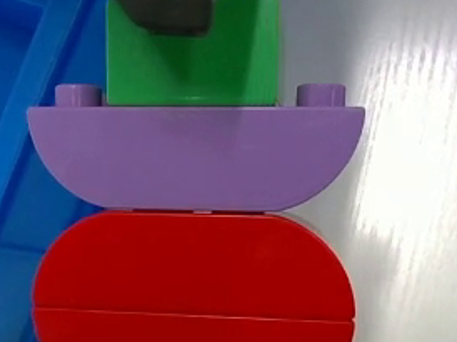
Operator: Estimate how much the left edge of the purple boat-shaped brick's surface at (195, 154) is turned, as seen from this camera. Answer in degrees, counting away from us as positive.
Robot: 10
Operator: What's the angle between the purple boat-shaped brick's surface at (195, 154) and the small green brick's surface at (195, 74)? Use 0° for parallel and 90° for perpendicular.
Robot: 4 degrees.
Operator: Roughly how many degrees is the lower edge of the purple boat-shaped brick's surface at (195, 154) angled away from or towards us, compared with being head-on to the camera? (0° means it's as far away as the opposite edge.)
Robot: 1 degree away.
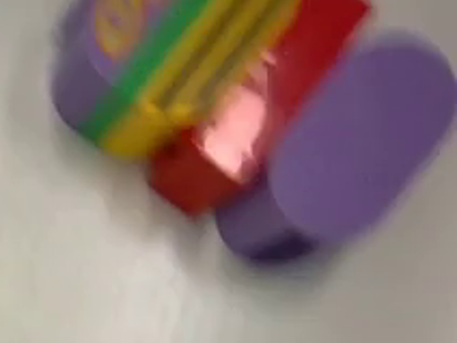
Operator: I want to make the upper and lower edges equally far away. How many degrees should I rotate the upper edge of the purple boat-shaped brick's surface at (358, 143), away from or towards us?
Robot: Turn it 22 degrees towards us.
